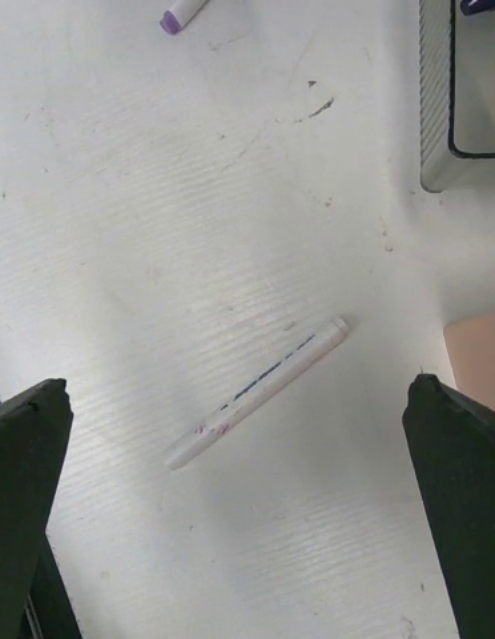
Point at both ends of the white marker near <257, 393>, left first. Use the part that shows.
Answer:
<166, 465> and <345, 323>
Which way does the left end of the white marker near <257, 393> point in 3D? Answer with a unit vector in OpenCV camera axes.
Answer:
(-0.78, 0.62, 0.00)
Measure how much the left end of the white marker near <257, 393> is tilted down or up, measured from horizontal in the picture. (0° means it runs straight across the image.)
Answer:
38° down
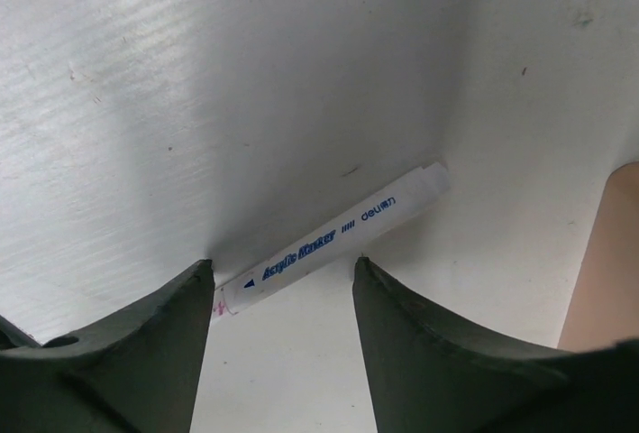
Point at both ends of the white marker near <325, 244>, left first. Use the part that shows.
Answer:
<207, 313> and <448, 172>
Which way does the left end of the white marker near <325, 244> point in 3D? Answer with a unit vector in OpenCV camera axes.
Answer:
(-0.83, 0.51, 0.24)
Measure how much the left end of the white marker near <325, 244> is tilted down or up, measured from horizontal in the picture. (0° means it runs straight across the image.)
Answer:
30° down
